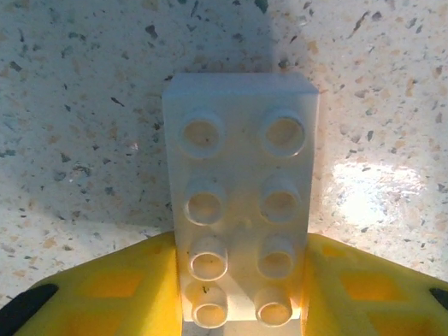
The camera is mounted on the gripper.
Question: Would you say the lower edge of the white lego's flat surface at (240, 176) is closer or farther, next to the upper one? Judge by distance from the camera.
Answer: Farther.

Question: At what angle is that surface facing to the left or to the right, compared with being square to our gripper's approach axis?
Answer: Right by 2 degrees.

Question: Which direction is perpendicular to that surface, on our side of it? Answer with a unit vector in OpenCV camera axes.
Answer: (-0.01, 0.45, -0.89)

